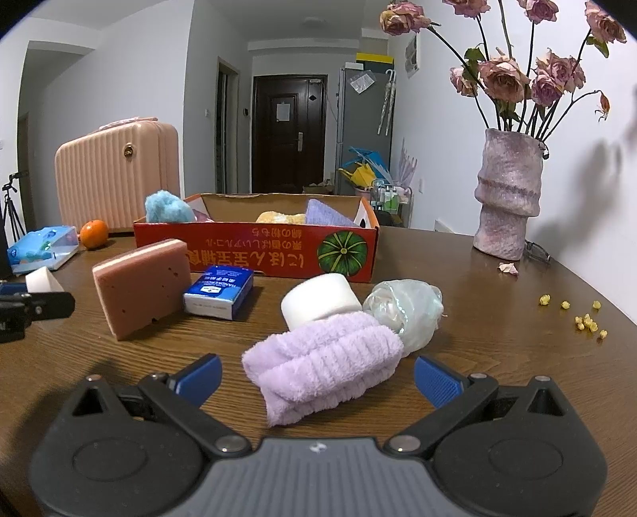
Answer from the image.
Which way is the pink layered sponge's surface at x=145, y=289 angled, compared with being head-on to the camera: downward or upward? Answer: Down
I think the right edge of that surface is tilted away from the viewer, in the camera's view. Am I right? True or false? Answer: True
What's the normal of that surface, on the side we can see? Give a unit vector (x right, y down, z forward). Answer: [0.82, 0.25, -0.52]
